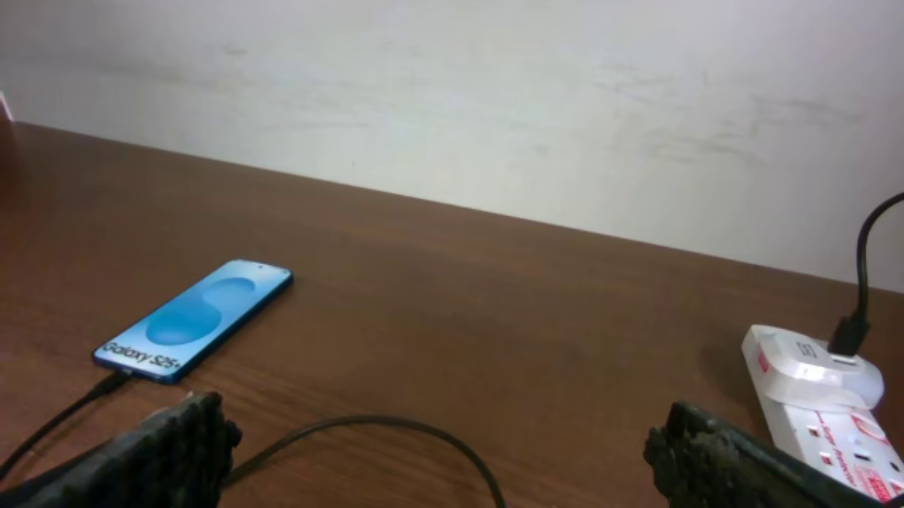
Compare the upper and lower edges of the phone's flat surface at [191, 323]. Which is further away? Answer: Upper
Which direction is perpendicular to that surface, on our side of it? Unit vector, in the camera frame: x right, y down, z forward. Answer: (0.07, -0.88, -0.47)
